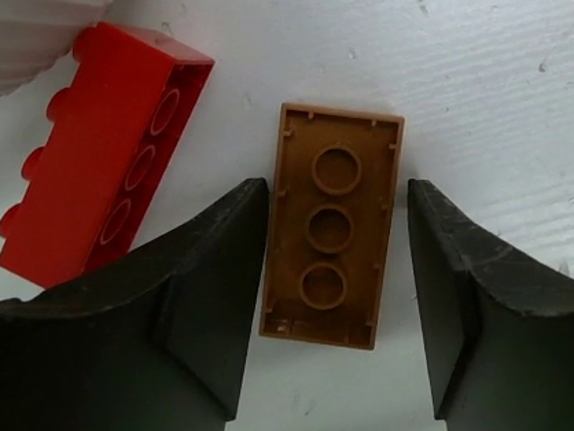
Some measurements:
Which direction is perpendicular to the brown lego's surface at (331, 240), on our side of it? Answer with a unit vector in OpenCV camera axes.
(-0.20, 0.23, -0.95)

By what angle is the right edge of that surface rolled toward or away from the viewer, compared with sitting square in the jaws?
4 degrees toward the viewer

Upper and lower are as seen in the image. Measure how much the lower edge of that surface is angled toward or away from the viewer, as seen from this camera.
16 degrees away from the viewer

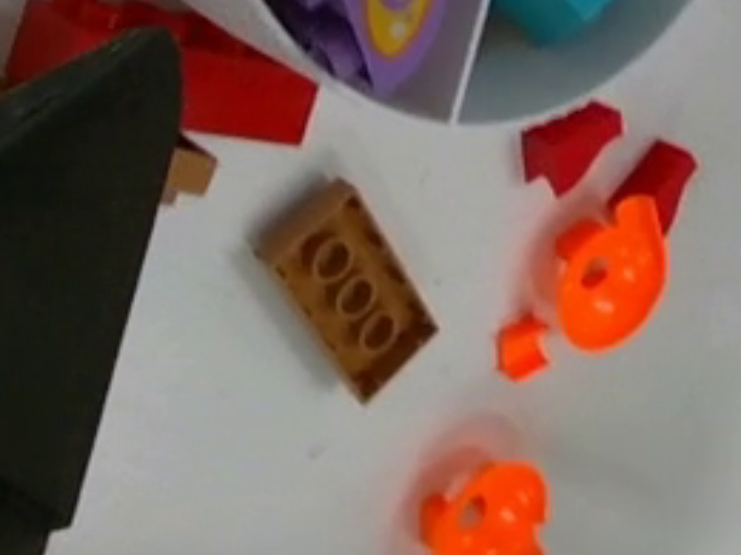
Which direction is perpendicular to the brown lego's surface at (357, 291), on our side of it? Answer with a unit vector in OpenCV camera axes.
(0.54, 0.40, -0.74)

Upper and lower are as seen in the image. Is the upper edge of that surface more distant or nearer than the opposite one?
Nearer

